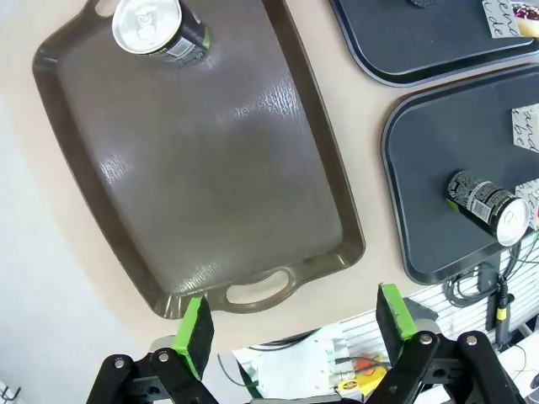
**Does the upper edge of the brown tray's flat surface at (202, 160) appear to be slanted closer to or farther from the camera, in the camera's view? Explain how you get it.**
Normal (right, down, forward): (0.02, 0.36, -0.93)
Result: closer

